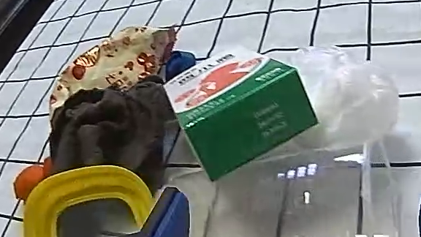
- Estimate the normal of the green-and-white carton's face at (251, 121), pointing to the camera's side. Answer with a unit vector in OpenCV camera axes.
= [0.13, 0.16, -0.98]
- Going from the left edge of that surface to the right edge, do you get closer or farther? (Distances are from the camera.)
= Farther.
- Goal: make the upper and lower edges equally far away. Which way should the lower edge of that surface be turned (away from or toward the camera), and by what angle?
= Turn it 10° toward the camera.
